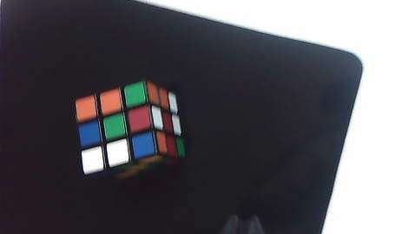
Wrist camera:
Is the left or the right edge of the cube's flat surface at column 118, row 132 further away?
The left edge
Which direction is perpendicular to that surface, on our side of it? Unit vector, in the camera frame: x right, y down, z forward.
x=-0.31, y=-0.13, z=-0.94
